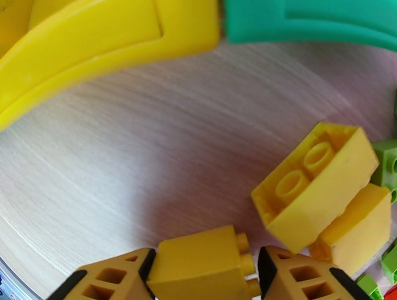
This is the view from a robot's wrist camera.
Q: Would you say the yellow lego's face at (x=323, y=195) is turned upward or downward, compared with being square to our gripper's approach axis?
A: Up.
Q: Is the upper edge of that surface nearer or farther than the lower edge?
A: Nearer.
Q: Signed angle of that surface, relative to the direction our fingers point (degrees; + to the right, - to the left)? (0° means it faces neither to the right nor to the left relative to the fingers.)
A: -3
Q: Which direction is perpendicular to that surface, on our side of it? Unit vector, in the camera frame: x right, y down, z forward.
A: x=-0.08, y=0.17, z=-0.98
